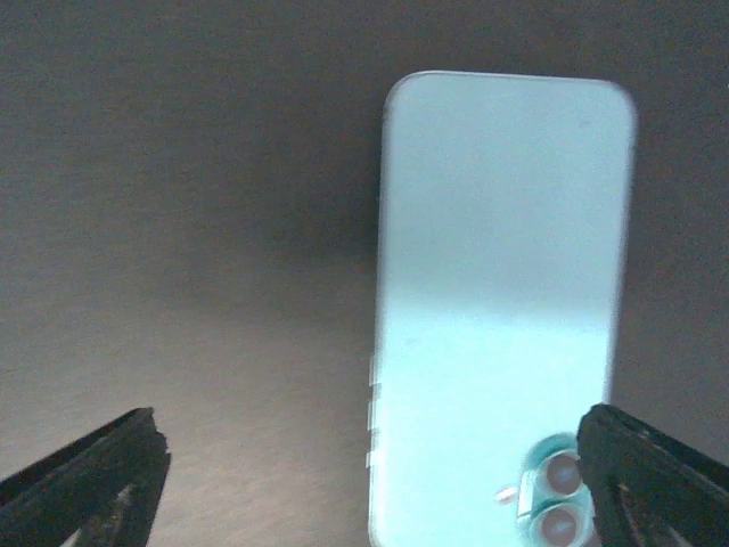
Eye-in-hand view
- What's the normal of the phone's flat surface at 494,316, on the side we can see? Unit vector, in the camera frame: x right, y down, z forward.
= [0.08, 0.12, -0.99]
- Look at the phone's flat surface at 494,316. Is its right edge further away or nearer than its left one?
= Further away.
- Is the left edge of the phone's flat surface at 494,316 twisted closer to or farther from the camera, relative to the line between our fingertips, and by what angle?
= Closer by 5°.
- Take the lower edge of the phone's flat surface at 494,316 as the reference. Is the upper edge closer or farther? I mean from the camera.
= Closer.
